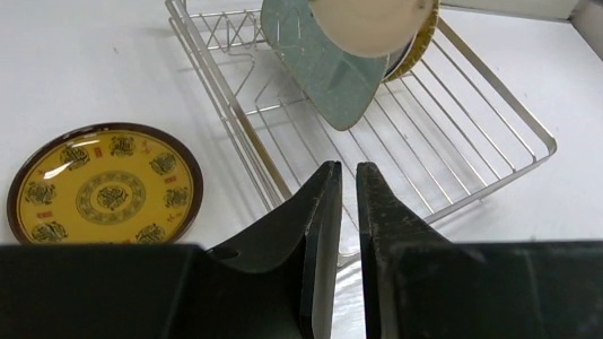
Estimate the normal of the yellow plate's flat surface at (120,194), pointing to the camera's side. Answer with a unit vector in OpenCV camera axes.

x=0.22, y=-0.54, z=-0.81

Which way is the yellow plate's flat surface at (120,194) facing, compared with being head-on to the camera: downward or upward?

up

